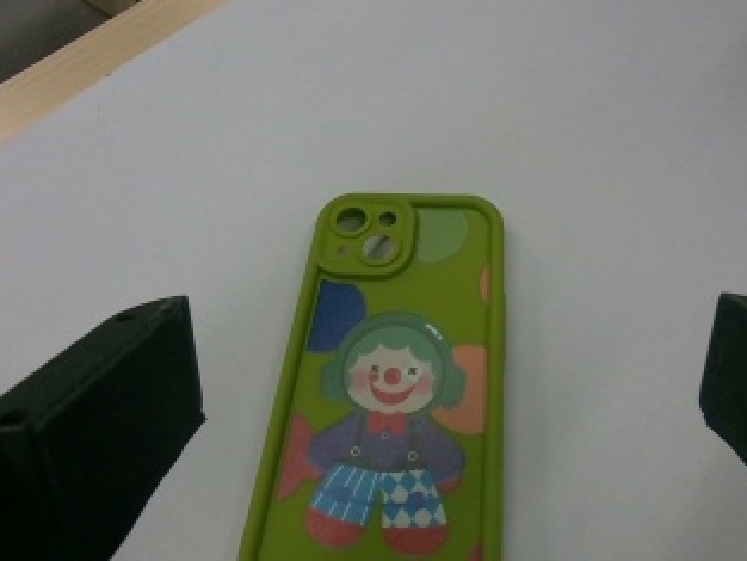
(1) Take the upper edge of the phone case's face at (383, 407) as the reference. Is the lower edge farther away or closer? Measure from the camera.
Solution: closer
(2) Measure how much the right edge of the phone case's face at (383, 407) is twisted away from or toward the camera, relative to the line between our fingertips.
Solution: toward by 5°
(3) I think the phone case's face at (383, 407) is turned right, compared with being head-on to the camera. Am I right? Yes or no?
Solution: no
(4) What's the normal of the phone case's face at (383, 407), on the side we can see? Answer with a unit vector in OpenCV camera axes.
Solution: x=-0.15, y=-0.52, z=-0.84
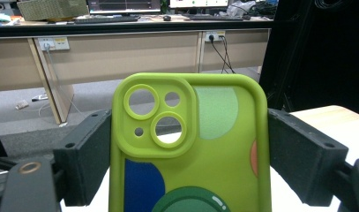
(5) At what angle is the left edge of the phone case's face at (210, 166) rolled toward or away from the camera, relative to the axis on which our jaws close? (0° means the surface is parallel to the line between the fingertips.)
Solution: toward by 1°
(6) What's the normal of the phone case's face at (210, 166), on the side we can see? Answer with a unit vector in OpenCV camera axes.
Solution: x=0.05, y=-0.07, z=-1.00
